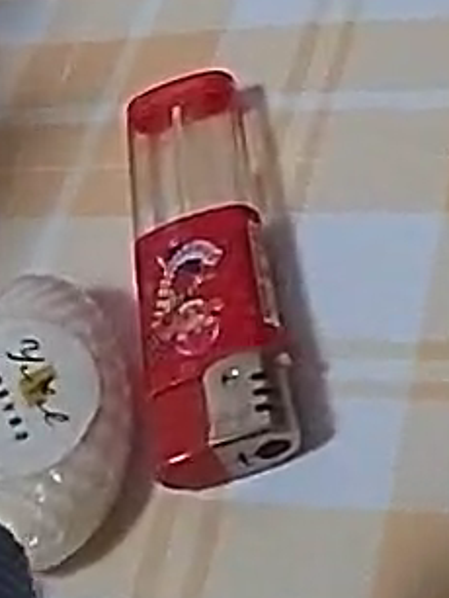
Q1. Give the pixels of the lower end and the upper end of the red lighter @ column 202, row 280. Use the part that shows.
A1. column 225, row 486 and column 185, row 73

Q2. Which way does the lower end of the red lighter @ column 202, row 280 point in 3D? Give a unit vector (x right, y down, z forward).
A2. x=0.08, y=0.74, z=-0.67

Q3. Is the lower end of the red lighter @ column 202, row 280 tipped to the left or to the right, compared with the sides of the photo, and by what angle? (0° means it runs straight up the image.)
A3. right by 6°

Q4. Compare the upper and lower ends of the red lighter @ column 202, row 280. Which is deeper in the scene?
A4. upper

